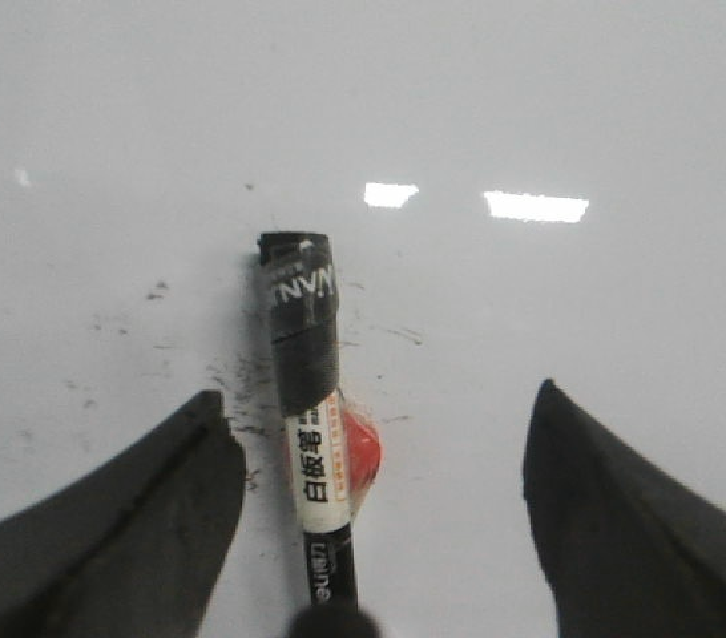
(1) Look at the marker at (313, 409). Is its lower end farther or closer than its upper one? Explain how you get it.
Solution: Ends: lower (335, 607); upper (293, 230)
Axis, upper to lower (right, down, forward): (0.10, 0.97, 0.21)
Result: Farther
